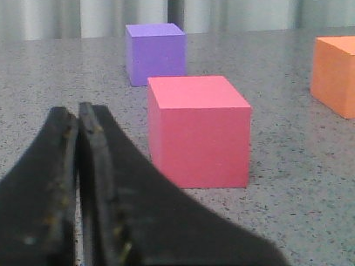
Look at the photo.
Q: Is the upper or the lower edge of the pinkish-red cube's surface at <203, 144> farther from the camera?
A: The lower edge
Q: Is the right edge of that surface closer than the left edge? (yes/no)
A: No
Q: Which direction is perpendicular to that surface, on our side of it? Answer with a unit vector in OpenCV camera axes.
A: [0.17, 0.47, -0.87]
